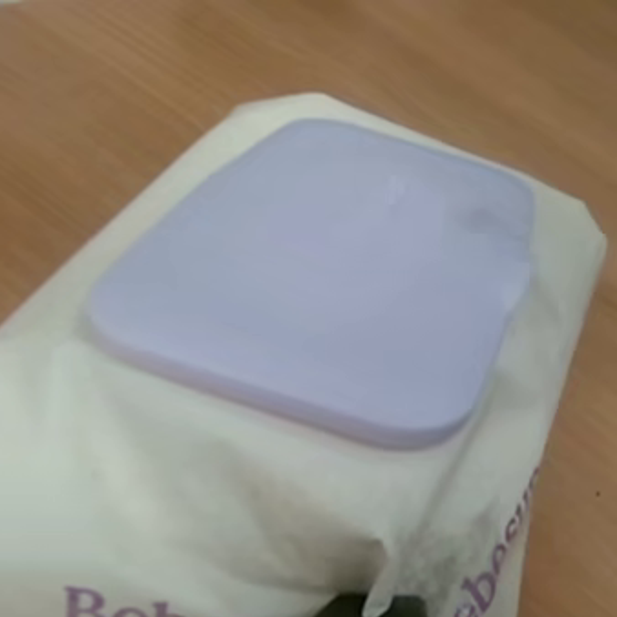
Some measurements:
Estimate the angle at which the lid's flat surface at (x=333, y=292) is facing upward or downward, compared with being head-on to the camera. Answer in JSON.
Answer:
{"direction": "up", "degrees": 48}
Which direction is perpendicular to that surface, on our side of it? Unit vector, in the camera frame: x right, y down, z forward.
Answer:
[0.15, -0.72, -0.68]
